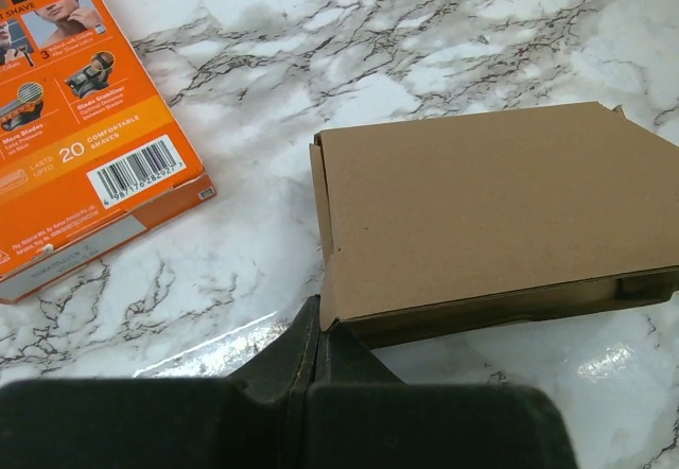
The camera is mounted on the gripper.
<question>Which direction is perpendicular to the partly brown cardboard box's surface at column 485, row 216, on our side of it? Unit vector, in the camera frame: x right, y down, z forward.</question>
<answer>x=-0.08, y=-0.78, z=-0.62</answer>
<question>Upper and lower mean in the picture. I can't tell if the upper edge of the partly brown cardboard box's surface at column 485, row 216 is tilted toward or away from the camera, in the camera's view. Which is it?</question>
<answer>away</answer>
